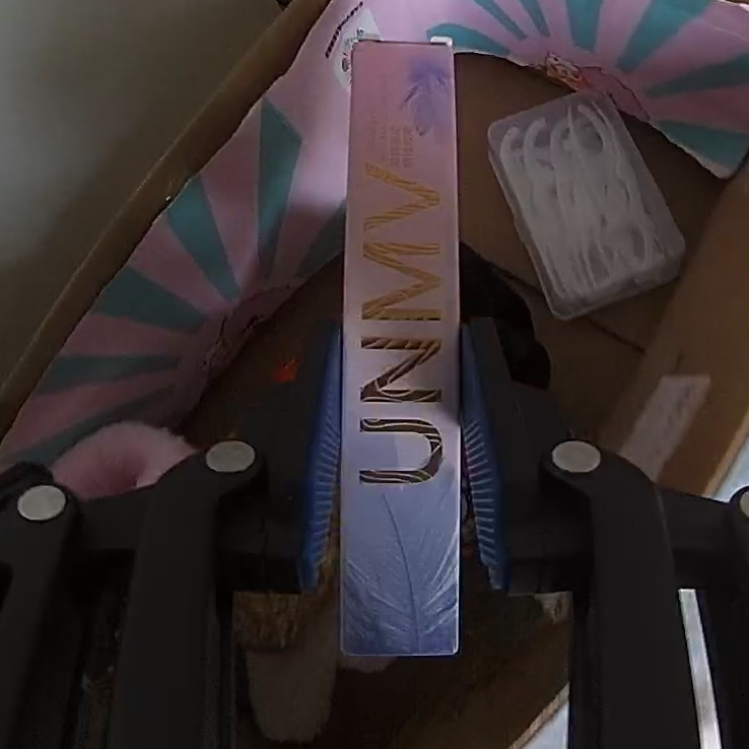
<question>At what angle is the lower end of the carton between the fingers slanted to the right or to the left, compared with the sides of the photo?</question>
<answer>0 deg</answer>
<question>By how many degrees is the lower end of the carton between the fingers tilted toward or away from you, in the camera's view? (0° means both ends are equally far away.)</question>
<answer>toward by 4 deg</answer>
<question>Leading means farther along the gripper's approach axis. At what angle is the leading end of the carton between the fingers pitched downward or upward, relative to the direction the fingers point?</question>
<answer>up by 56 deg</answer>
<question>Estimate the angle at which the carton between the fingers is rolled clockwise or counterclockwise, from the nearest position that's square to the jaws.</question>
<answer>CW by 1 deg</answer>
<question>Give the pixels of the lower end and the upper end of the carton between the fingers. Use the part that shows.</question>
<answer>(397, 662) and (402, 40)</answer>
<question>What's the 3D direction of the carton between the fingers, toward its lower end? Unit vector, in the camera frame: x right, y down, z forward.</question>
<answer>(-0.02, 1.00, -0.02)</answer>
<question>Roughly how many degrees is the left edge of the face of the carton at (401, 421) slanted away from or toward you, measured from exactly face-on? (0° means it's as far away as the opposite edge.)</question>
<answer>toward by 3 deg</answer>
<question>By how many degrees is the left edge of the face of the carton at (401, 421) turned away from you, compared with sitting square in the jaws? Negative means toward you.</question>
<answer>-2</answer>
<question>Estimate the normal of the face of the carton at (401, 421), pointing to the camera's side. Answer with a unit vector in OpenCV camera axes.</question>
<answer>(0.00, -0.02, -1.00)</answer>
